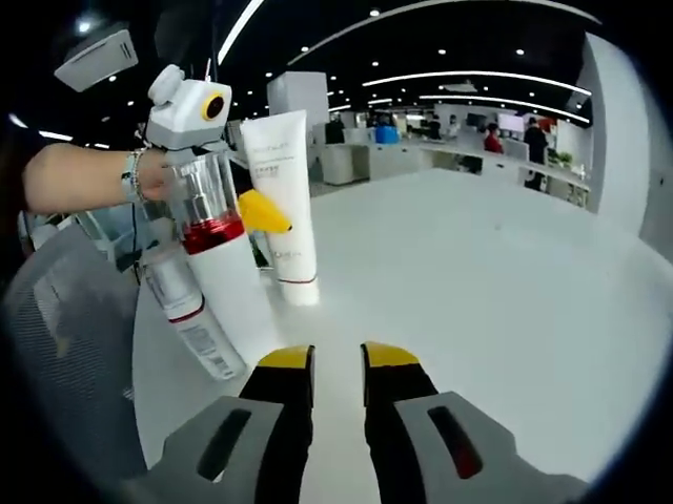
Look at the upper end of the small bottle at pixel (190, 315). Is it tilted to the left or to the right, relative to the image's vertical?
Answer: to the left
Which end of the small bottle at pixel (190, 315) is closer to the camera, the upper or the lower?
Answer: the upper end
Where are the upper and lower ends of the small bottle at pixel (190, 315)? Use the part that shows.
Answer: (156, 245) and (235, 377)
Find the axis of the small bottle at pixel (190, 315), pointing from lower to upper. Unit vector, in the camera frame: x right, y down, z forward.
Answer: (-0.17, -0.89, -0.43)
